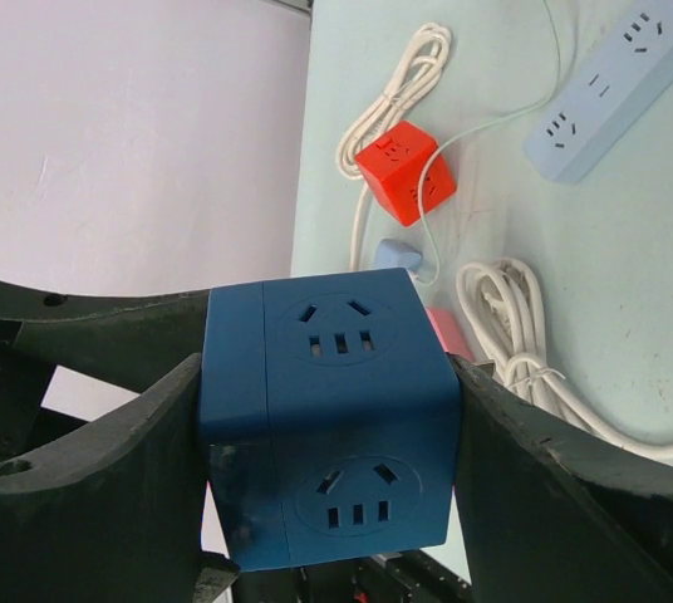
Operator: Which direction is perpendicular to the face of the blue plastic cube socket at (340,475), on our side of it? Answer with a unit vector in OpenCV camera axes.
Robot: [0.13, 0.46, -0.88]
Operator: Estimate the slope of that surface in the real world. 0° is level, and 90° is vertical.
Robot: 73 degrees
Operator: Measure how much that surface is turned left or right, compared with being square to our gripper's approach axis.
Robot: right by 8 degrees
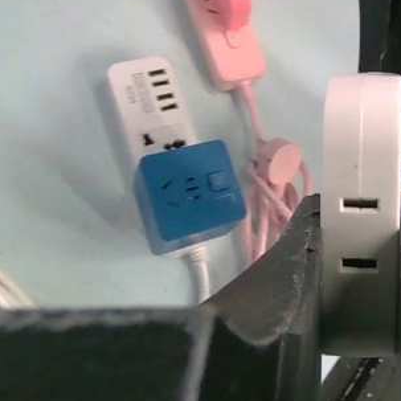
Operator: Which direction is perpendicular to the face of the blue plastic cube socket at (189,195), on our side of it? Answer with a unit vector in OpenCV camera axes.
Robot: [0.13, -0.22, -0.97]
